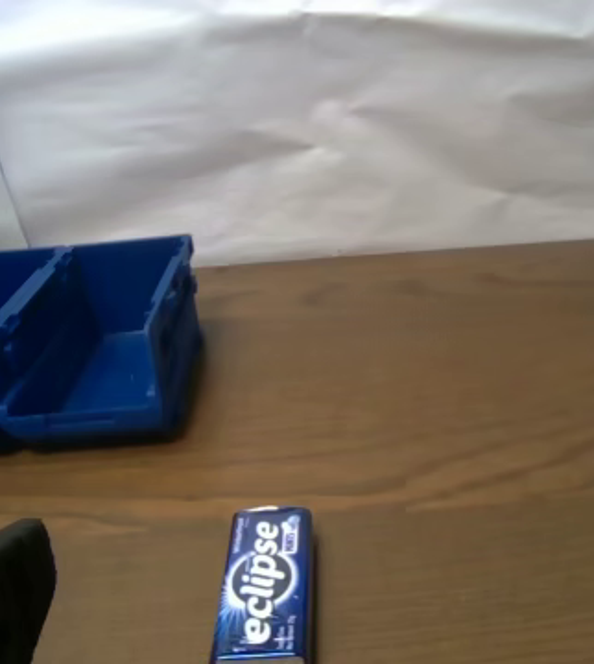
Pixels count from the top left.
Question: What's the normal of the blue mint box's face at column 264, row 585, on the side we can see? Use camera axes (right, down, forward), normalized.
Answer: [-0.08, -0.86, -0.50]

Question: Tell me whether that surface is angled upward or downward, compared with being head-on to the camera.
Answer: Up

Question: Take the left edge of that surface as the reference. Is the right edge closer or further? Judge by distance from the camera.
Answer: Closer

